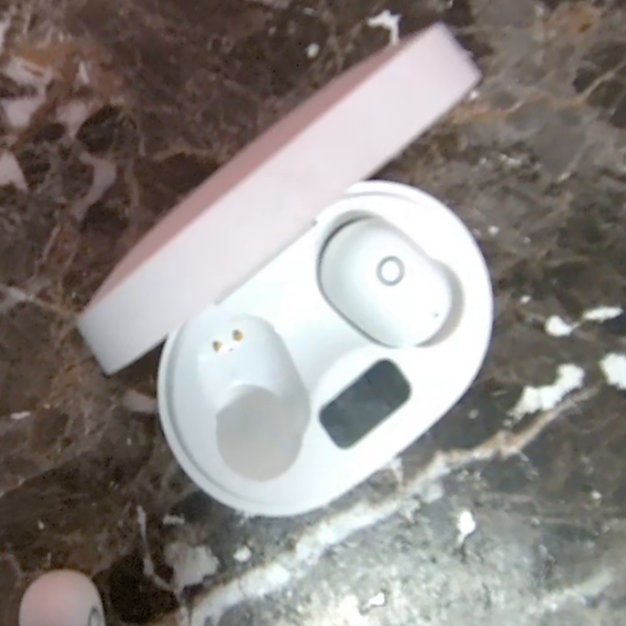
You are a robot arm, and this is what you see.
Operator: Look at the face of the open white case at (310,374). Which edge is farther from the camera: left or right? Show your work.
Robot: Normal (right, down, forward): (0.29, -0.02, -0.96)
Result: right
